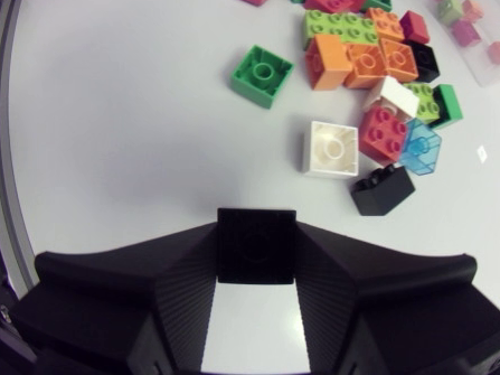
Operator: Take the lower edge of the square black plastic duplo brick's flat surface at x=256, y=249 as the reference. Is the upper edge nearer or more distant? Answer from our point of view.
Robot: nearer
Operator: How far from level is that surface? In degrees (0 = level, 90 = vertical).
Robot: 13°
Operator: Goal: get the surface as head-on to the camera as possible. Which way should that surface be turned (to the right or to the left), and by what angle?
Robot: turn it 1° right
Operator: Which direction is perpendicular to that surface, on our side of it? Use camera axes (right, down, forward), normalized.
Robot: x=-0.04, y=0.11, z=-0.99
